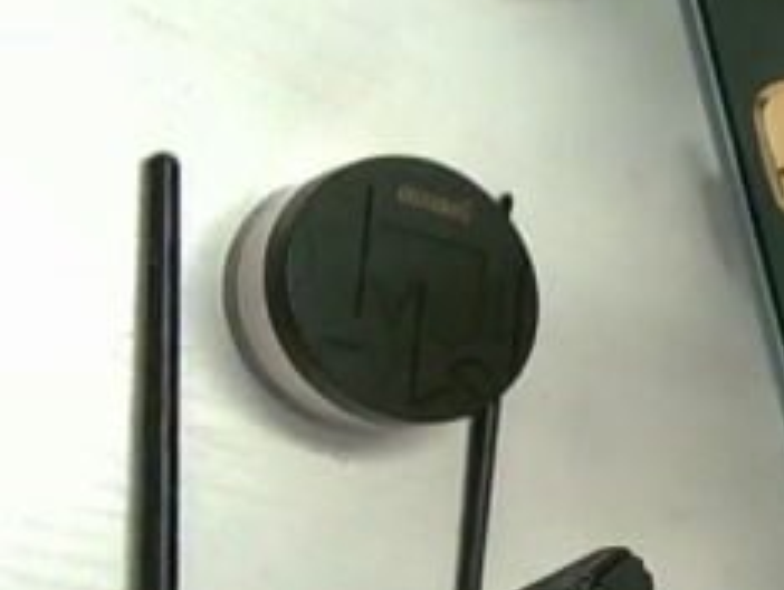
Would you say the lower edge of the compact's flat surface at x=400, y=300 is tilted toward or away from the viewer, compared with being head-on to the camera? Toward.
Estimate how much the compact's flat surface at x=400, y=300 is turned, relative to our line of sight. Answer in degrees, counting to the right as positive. 28
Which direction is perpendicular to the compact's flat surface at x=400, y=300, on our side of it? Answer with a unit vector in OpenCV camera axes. x=0.46, y=-0.15, z=-0.88
